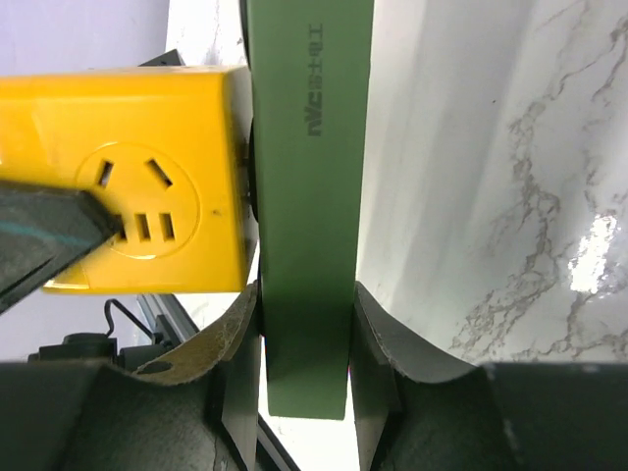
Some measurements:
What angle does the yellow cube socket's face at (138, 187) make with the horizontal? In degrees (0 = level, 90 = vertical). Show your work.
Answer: Normal (right, down, forward): x=0.02, y=0.45, z=-0.89
Up: x=-0.83, y=-0.04, z=-0.56
Result: 62°.
